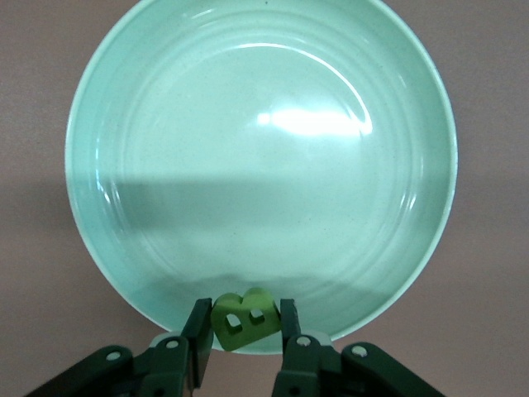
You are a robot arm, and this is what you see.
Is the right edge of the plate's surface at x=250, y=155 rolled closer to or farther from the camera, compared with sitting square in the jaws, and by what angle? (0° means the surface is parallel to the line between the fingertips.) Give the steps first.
Normal (right, down, forward): [0.01, 0.12, -0.99]
Line between the fingertips: [1.00, -0.01, 0.00]
Result: 0 degrees
